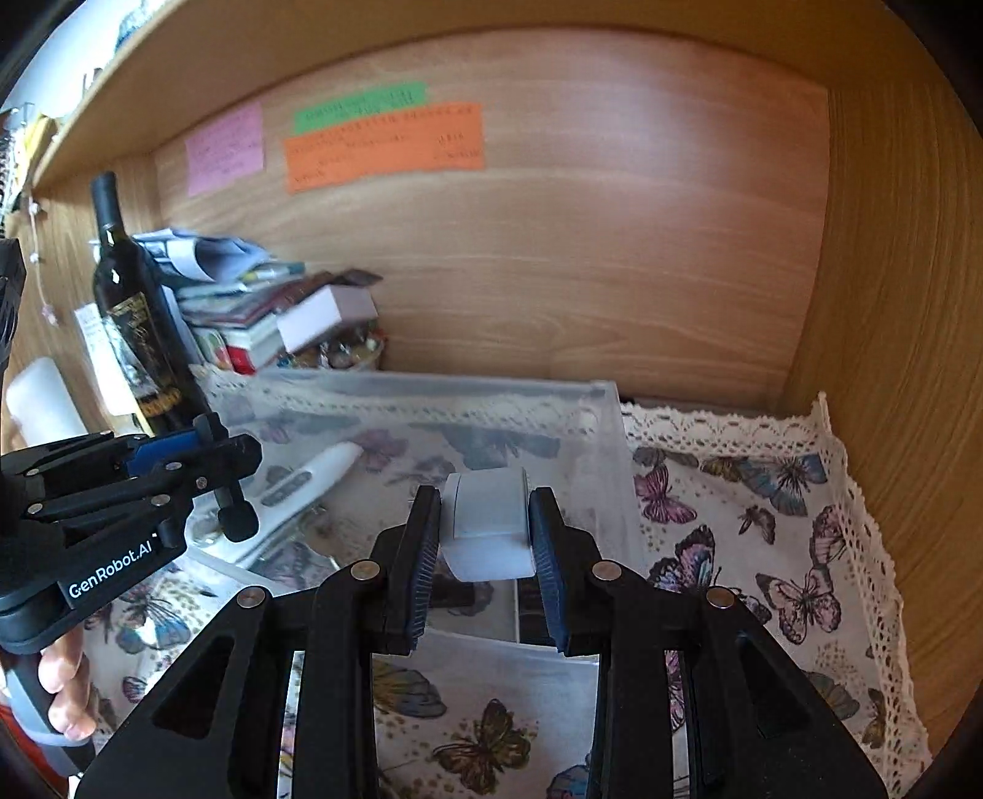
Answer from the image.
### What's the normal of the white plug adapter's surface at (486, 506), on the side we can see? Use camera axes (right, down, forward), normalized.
[-0.07, -0.83, -0.55]

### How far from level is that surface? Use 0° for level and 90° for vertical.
2°

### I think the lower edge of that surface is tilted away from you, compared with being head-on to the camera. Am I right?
no

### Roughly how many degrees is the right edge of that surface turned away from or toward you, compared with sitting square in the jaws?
toward me by 5°

